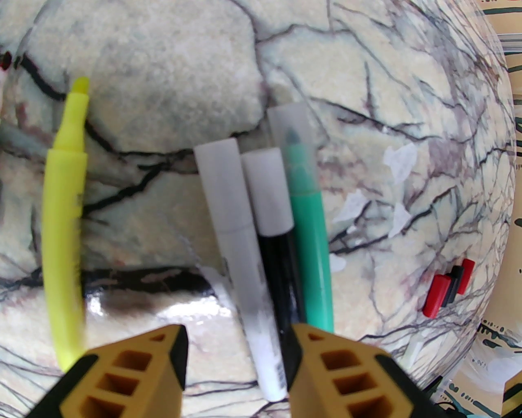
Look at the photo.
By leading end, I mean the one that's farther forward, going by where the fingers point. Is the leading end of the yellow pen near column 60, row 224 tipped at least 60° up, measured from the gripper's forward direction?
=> yes
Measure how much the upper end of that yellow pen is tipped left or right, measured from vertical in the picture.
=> right by 2°
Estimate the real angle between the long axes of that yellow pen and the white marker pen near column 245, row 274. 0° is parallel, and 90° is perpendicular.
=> 24°
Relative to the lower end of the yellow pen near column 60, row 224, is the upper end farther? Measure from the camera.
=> no
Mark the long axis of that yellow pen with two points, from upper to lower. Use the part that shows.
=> column 85, row 77 and column 74, row 371
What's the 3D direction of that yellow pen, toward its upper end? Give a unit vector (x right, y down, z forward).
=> [0.18, -0.98, -0.10]
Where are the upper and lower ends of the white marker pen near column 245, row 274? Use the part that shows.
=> column 213, row 142 and column 278, row 400
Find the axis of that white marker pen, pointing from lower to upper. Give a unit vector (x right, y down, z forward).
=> [-0.20, -0.94, -0.27]
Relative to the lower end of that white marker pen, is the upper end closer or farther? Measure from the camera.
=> closer
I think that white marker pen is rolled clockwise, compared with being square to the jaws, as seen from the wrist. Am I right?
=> no
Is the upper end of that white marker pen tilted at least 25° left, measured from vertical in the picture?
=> no
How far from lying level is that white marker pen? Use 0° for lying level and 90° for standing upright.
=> 1°
